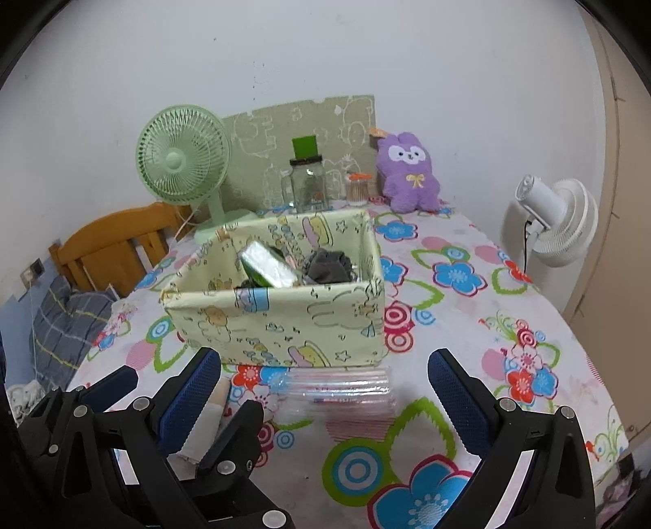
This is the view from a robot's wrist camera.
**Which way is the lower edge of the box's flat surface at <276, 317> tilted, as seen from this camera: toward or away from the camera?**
away

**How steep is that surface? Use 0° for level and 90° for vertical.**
89 deg

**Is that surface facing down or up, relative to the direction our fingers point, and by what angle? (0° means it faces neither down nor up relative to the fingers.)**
21 deg down

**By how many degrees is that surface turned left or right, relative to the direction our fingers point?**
3 deg left

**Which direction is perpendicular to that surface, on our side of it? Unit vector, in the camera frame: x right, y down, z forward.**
[-0.04, 0.54, -0.84]

